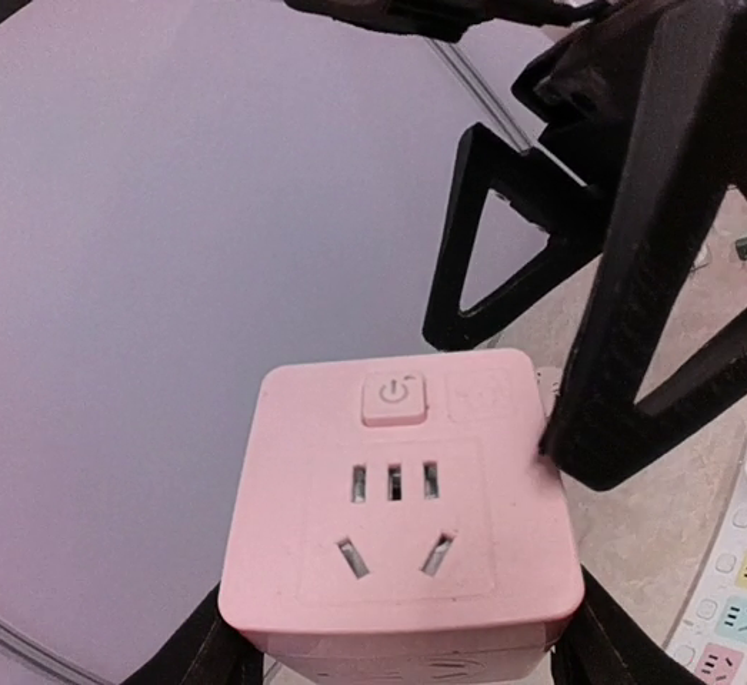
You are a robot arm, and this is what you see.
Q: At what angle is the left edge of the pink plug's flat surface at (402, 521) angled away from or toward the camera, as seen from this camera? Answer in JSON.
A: {"direction": "away", "degrees": 4}
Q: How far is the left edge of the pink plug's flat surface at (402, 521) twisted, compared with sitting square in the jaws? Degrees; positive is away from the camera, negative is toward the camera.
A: 3
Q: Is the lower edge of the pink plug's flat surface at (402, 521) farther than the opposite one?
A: No.
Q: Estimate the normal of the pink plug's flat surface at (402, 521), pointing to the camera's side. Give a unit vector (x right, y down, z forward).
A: [-0.10, -0.70, -0.71]
